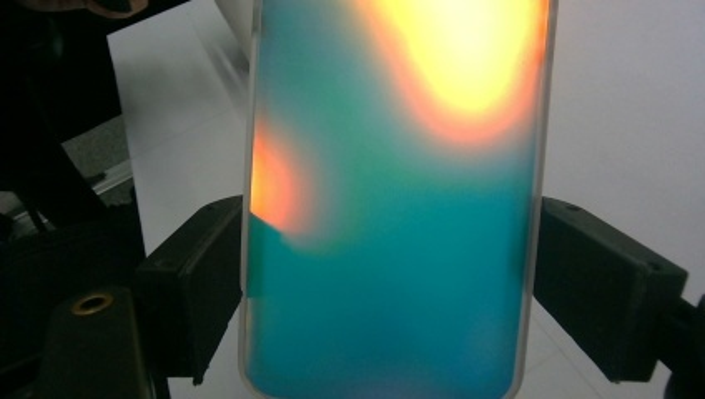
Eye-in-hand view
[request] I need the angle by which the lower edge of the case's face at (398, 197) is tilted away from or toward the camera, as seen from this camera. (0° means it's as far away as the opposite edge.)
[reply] 5 degrees away
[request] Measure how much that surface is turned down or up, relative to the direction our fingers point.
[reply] 12 degrees up
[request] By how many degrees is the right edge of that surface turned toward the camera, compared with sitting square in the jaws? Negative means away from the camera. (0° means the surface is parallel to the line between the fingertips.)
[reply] 1
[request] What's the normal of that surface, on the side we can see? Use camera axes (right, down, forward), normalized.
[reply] (-0.01, 0.10, -1.00)
